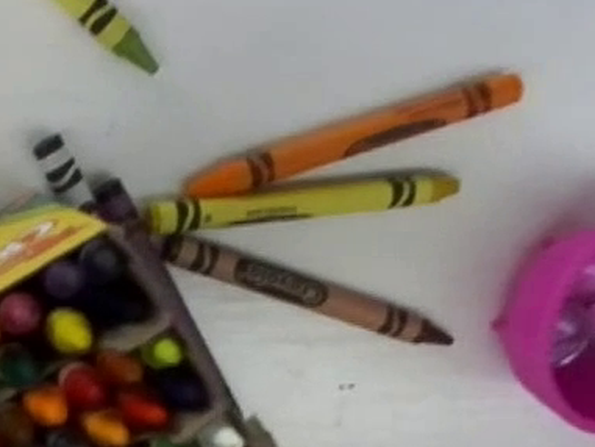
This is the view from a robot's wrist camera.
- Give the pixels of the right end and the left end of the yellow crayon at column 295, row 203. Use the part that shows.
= column 458, row 184 and column 146, row 219
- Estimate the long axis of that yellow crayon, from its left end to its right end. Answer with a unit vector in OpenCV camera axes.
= [0.92, -0.07, 0.38]
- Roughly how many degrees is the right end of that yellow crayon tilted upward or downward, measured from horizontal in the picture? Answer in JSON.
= {"direction": "up", "degrees": 6}
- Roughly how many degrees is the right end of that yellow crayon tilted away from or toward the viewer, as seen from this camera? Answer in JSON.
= {"direction": "away", "degrees": 23}
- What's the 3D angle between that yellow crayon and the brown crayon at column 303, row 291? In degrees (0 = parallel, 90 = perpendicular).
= 24 degrees
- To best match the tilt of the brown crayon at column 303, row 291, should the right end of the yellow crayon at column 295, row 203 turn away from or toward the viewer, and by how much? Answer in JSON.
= {"turn": "away", "degrees": 2}
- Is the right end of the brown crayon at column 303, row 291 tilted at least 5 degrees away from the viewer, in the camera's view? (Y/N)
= Y
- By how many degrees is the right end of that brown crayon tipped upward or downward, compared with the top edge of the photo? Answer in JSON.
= {"direction": "down", "degrees": 19}
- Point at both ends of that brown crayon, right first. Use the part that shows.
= column 453, row 340 and column 164, row 244
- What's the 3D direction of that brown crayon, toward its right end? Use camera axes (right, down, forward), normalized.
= [0.84, 0.33, 0.43]
